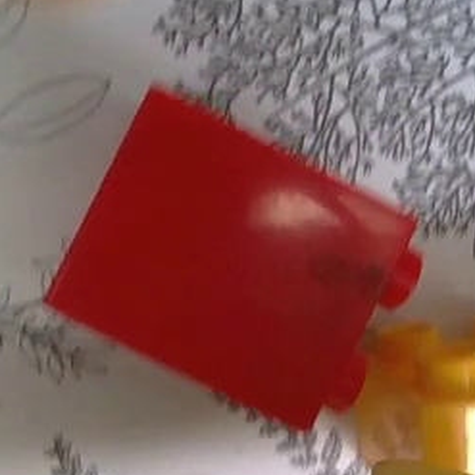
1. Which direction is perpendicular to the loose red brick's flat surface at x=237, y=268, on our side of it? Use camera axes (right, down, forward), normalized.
x=0.13, y=0.05, z=-0.99
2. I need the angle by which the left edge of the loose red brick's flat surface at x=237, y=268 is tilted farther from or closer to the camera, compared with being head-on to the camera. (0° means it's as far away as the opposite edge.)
closer to the camera by 8 degrees
